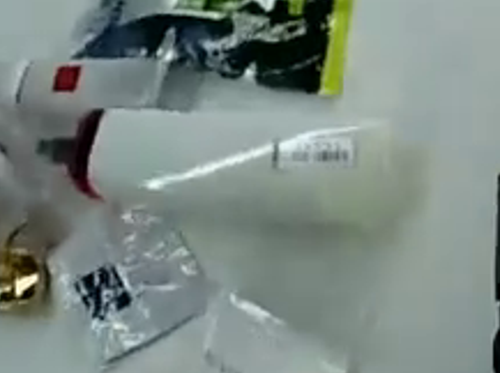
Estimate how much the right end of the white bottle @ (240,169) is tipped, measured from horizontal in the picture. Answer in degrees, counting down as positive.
4

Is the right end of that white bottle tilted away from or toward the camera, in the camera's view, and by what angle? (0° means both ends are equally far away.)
18° toward

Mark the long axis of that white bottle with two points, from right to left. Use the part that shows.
(409,172) and (71,150)

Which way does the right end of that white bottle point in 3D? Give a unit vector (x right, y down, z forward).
x=0.96, y=0.07, z=-0.26

